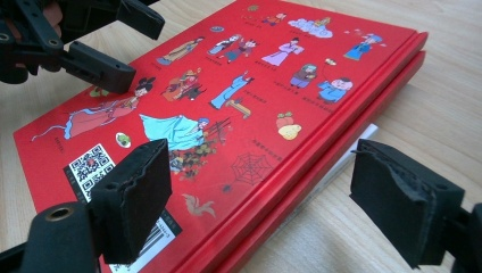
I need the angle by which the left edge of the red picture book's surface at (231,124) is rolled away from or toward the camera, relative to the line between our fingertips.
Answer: away by 11°
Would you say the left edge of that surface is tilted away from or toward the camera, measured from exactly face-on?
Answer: away
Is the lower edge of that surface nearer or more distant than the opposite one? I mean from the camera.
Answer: nearer
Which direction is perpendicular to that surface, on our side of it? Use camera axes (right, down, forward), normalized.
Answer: (-0.19, -0.61, -0.77)
